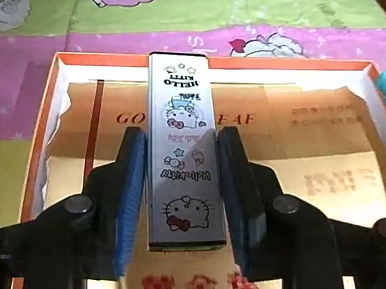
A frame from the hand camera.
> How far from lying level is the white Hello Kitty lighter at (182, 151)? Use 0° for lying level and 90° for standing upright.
7°
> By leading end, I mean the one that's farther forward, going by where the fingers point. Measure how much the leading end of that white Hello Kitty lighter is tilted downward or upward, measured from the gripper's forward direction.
35° upward
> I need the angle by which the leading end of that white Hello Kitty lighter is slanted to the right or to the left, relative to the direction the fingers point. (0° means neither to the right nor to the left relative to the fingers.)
3° to the left
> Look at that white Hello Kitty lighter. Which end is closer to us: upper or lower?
the lower end
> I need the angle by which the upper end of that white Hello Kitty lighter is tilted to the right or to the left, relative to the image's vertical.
3° to the left
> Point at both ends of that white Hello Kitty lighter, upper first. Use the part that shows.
(177, 50) and (187, 251)
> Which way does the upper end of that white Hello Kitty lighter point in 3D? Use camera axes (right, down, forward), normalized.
(-0.06, -0.92, 0.40)
